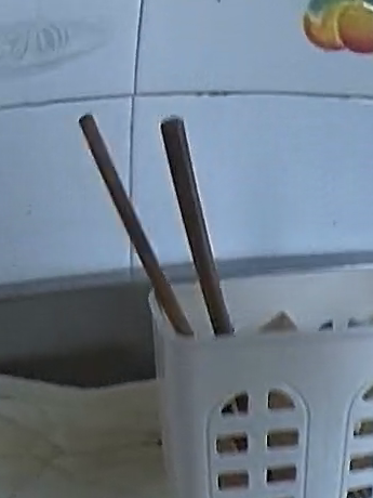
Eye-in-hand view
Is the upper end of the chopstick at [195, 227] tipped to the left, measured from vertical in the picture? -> Yes.
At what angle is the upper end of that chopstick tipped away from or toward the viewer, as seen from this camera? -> 39 degrees toward the viewer.
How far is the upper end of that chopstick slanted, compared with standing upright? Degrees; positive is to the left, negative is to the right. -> 13
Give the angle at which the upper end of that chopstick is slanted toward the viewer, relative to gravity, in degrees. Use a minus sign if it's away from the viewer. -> 23
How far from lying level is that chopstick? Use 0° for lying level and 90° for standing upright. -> 65 degrees.
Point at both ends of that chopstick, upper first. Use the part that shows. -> [170, 117] and [224, 336]
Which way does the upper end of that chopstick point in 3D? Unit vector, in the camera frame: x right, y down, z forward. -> x=-0.22, y=-0.74, z=-0.63
